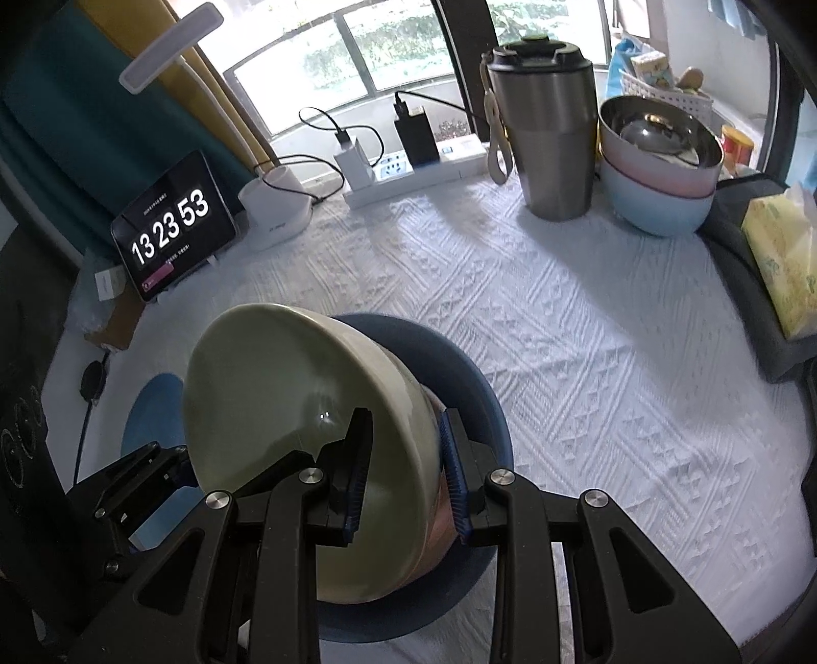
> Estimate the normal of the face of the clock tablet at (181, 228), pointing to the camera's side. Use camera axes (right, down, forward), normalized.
[0.13, 0.41, -0.90]
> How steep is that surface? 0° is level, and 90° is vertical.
61 degrees
